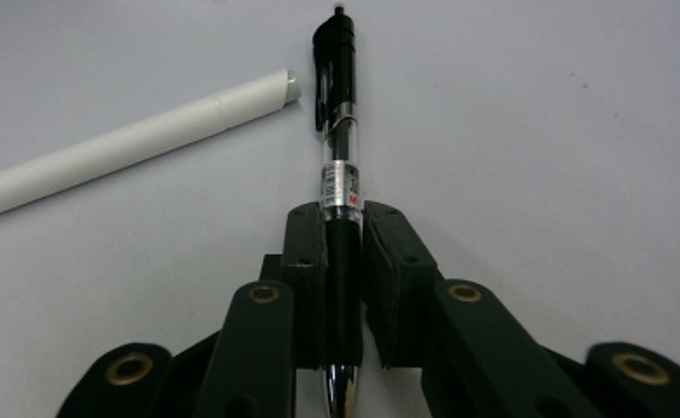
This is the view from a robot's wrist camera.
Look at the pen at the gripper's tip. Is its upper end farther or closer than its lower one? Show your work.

Ends: upper (331,4); lower (348,417)
Axis, lower to upper (right, down, forward): x=-0.04, y=-0.91, z=0.42
Result: farther

